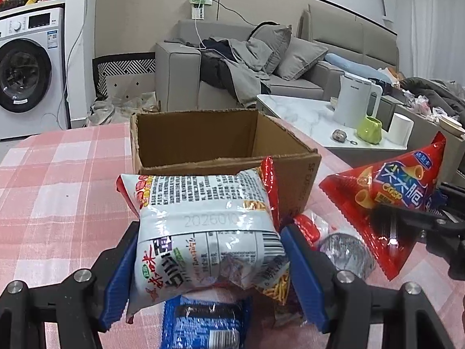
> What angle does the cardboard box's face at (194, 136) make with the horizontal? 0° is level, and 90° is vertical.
86 degrees
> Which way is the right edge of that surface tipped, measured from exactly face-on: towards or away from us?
away from us
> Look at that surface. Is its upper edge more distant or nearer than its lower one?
nearer
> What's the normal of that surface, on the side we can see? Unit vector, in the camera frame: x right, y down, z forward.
(0.36, 0.49, -0.79)
